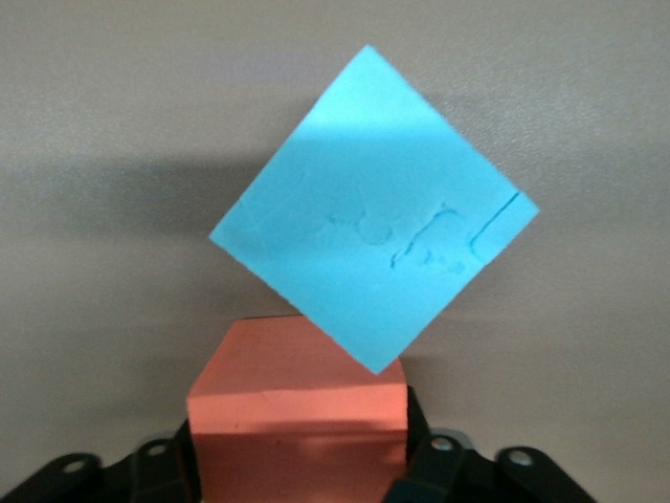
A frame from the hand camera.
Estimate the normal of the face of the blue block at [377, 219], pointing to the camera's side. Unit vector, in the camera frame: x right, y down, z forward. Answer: x=-0.04, y=0.20, z=-0.98
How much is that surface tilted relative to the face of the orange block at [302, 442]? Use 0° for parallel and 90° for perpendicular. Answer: 4 degrees
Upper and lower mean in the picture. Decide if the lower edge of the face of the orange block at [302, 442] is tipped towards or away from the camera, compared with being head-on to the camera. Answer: away from the camera
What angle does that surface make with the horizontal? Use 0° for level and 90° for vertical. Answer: 4 degrees
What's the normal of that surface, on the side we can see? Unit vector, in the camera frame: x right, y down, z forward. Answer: x=0.00, y=0.15, z=-0.99
